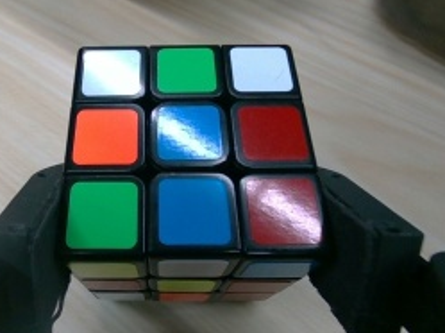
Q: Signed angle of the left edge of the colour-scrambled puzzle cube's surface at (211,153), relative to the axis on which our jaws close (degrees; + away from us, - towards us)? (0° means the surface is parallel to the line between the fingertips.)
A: 3
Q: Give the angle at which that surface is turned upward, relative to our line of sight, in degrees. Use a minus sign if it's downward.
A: 28
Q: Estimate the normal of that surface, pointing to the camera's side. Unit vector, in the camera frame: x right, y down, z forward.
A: x=0.12, y=-0.43, z=-0.89
